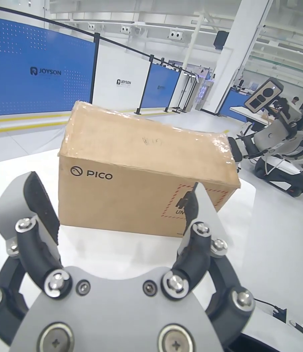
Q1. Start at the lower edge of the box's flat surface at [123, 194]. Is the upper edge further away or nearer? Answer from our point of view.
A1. Nearer.

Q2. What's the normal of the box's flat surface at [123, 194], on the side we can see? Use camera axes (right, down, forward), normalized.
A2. [0.16, 0.64, -0.75]

